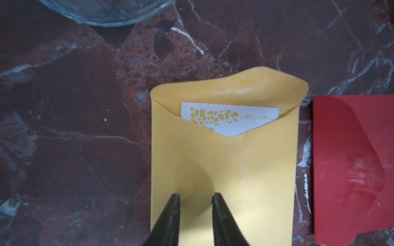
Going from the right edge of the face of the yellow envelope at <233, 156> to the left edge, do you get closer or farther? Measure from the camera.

Closer

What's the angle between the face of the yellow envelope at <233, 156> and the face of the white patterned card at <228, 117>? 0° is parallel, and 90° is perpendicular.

1°

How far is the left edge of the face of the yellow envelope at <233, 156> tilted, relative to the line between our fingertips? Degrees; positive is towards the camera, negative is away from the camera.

7

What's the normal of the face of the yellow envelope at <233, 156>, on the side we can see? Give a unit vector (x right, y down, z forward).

(0.12, 0.06, -0.99)

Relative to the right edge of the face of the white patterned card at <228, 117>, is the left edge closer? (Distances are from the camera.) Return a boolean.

True

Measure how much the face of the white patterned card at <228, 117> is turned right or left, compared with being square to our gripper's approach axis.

Right by 6°

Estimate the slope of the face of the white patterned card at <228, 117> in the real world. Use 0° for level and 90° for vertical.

2°

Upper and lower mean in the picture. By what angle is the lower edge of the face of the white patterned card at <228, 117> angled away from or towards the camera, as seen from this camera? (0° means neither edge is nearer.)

Away by 1°

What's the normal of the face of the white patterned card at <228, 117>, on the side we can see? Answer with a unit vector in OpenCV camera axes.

(0.11, 0.06, -0.99)

